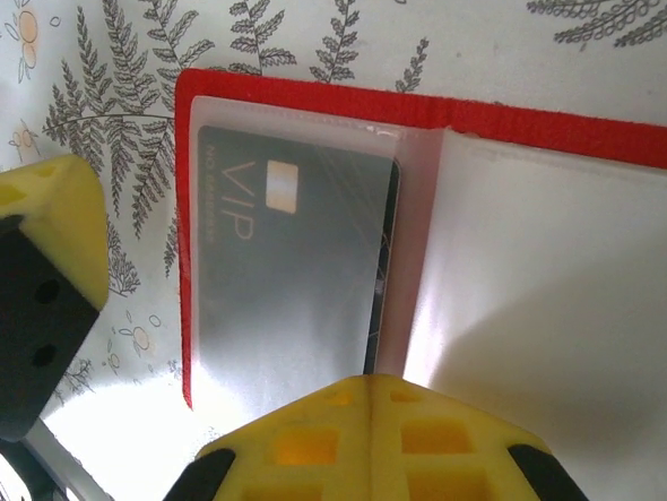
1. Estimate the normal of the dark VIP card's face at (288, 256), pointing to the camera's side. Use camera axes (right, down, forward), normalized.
x=-0.58, y=0.23, z=-0.78
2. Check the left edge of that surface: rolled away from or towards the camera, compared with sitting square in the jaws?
Away from the camera.
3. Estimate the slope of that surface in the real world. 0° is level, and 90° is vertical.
1°.
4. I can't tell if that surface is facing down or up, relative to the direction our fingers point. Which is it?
Up.
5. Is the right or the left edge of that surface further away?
The left edge.
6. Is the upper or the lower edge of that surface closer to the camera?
The upper edge.
